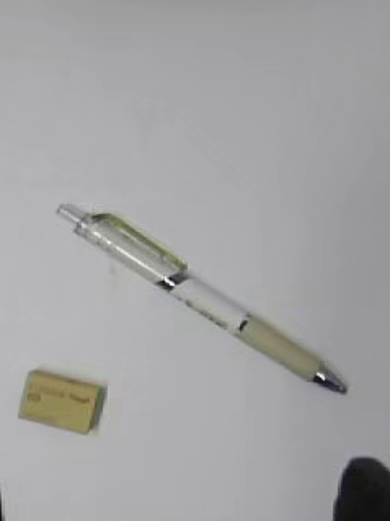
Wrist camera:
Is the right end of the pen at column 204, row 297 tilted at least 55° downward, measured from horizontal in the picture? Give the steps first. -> Ends: right column 345, row 392; left column 62, row 202
Result: no
